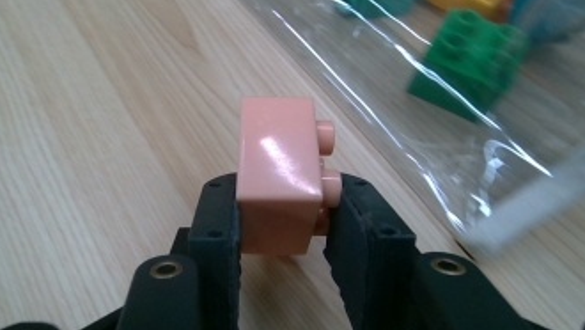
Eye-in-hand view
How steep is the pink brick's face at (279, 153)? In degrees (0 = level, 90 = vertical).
7 degrees
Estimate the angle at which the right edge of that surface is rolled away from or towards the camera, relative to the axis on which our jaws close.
3 degrees towards the camera
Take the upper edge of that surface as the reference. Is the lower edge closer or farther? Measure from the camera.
closer
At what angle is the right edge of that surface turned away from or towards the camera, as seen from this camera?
0 degrees
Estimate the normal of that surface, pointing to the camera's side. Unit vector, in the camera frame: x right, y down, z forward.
x=0.03, y=-0.59, z=-0.81
